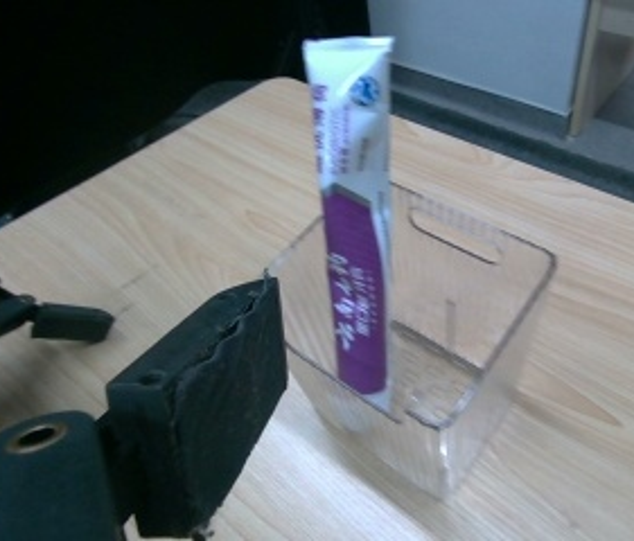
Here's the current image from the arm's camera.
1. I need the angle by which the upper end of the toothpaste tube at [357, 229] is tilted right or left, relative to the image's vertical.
2 deg left
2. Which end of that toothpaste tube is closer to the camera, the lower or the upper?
Upper
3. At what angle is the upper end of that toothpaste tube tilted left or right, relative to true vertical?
12 deg right
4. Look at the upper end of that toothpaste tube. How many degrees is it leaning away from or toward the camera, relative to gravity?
28 deg away
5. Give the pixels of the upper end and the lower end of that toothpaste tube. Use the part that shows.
[351, 38] and [363, 409]
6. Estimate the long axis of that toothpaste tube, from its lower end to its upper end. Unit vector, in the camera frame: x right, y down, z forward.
x=-0.06, y=-0.94, z=-0.33
